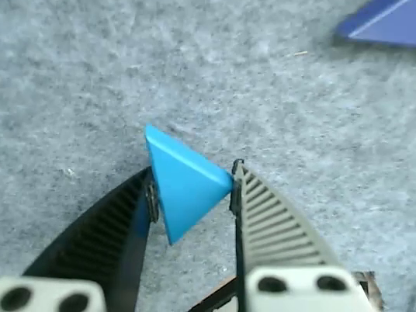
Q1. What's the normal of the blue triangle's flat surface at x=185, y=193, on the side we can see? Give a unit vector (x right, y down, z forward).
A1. x=-0.02, y=0.54, z=-0.84

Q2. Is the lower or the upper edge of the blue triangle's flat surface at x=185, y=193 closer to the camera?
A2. Upper.

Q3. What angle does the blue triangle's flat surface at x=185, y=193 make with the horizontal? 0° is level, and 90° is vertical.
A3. 12 deg.

